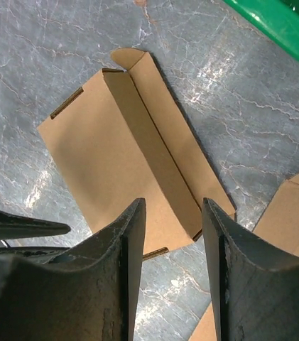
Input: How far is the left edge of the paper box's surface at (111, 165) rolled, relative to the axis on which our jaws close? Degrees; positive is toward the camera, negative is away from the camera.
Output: -26
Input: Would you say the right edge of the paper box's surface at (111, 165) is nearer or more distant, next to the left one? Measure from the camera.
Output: nearer
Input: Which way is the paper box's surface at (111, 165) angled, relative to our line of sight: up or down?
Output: down
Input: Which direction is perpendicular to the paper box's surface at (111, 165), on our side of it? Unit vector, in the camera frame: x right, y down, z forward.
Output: x=-0.52, y=0.23, z=-0.83
